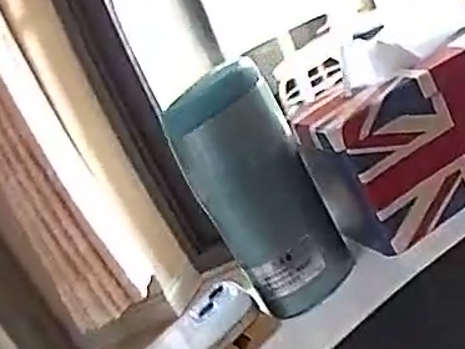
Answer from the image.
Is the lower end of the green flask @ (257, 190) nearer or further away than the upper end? further away
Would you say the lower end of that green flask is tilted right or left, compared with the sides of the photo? right
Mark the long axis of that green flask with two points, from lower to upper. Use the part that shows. (319, 302) and (201, 76)
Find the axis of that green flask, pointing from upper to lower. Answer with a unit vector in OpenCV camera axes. (0.51, 0.84, 0.17)
